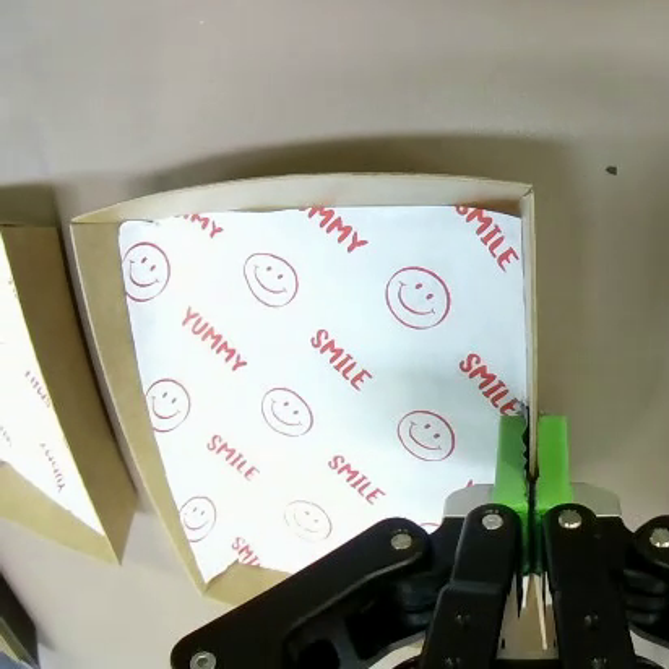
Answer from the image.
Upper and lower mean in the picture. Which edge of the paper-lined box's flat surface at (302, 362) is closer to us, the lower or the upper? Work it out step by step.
Normal (right, down, forward): (-0.35, 0.39, -0.85)
Result: the upper edge
